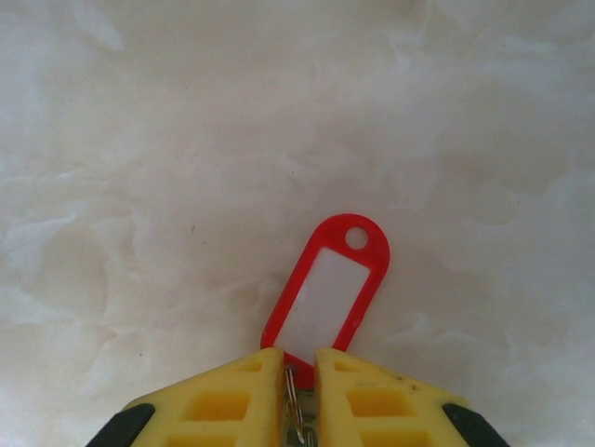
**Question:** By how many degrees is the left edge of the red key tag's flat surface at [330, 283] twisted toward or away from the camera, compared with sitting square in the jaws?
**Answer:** Away from the camera by 4 deg.

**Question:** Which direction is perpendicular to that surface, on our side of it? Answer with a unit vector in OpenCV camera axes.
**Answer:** [-0.06, 0.01, -1.00]

